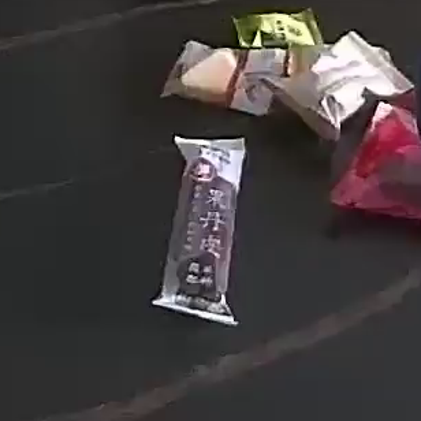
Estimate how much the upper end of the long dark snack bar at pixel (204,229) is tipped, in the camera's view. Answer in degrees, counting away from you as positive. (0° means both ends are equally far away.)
39
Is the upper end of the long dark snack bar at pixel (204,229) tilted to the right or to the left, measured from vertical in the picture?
right
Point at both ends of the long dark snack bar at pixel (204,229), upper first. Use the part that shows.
(220,137) and (186,321)
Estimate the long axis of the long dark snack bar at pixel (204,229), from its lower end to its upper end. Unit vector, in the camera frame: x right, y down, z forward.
(0.12, -0.76, 0.64)
